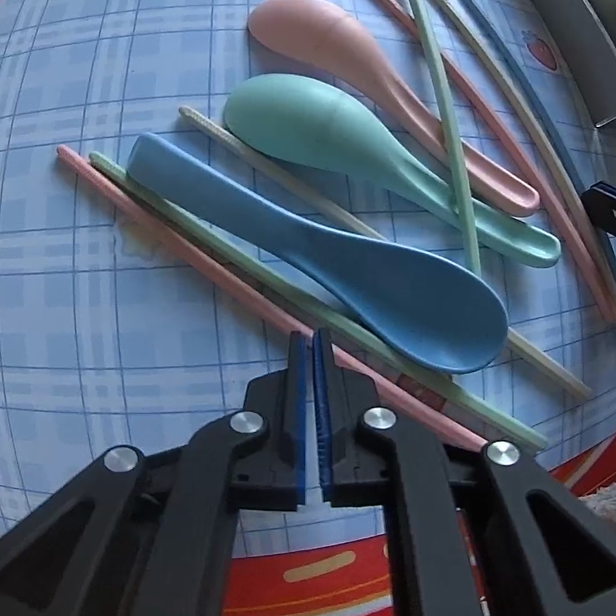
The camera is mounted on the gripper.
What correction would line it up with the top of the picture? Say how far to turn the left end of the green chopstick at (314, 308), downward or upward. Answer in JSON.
{"turn": "down", "degrees": 32}
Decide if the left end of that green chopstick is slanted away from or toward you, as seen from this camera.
Toward
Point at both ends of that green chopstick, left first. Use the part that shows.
(89, 155) and (546, 446)
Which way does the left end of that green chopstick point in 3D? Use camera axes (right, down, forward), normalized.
x=-0.83, y=-0.54, z=-0.13
